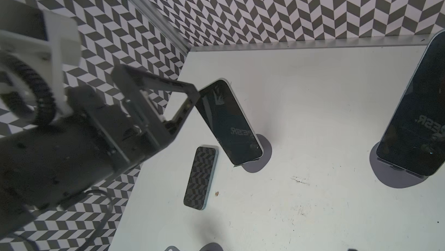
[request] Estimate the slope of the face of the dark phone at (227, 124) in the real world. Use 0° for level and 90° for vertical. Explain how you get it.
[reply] Normal (right, down, forward): (-0.26, 0.43, -0.86)
Up: (-0.58, -0.40, -0.71)
Result: 54 deg.
